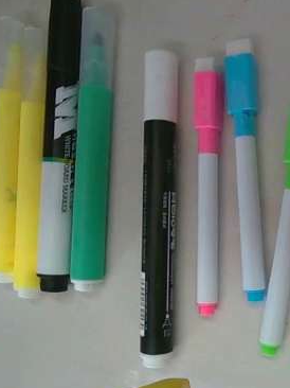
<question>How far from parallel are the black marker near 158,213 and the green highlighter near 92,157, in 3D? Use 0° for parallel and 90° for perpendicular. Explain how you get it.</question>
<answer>Ends: upper 162,50; lower 154,367
Axis, lower to upper (right, down, forward): (0.04, -1.00, 0.09)
Other ends: upper 99,7; lower 87,291
Other axis, lower to upper: (0.06, -1.00, 0.08)
Result: 1 deg</answer>
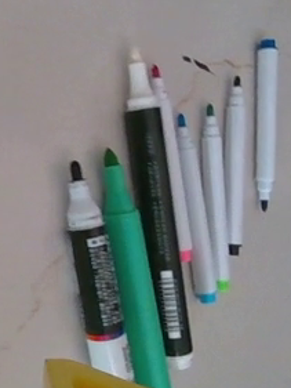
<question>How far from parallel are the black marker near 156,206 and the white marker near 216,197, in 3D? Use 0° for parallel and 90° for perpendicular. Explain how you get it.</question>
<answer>Ends: lower 182,368; upper 132,50
Axis, upper to lower (right, down, forward): (0.15, 0.99, 0.06)
Other ends: upper 207,104; lower 224,292
Other axis, lower to upper: (-0.08, -1.00, -0.03)
Result: 4 deg</answer>
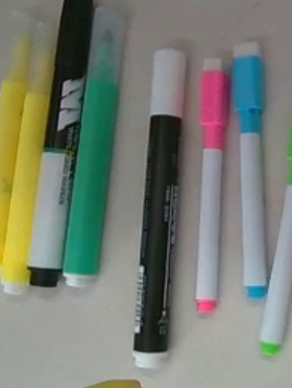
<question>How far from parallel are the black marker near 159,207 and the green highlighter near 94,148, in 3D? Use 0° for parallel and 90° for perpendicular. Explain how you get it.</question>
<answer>Ends: upper 170,49; lower 149,367
Axis, lower to upper (right, down, forward): (0.07, -0.99, 0.10)
Other ends: upper 111,7; lower 78,286
Other axis, lower to upper: (0.11, -0.99, 0.10)
Result: 2 deg</answer>
